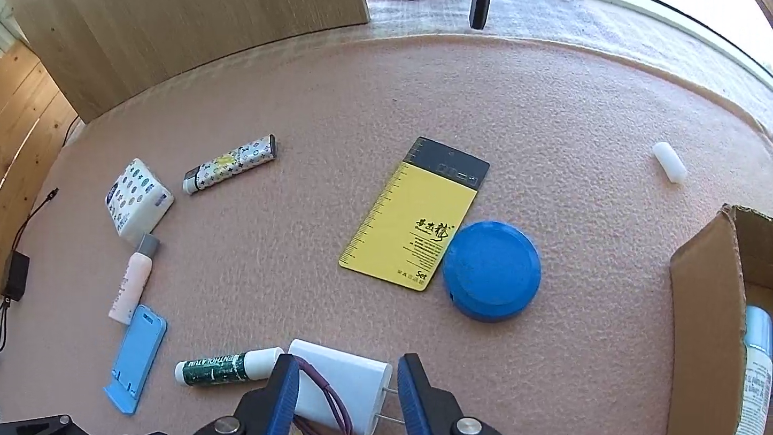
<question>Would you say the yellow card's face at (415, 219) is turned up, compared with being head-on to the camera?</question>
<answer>yes</answer>
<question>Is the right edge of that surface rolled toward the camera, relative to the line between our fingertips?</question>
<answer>yes</answer>
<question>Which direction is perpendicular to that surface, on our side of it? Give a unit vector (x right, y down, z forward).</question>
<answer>(-0.17, -0.48, -0.86)</answer>
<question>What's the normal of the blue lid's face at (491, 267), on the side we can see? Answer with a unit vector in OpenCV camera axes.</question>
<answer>(-0.17, -0.49, -0.86)</answer>
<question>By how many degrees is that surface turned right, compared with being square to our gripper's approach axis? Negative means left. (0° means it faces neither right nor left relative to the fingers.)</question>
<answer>-20</answer>
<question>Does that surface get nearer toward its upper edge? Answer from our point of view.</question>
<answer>no</answer>
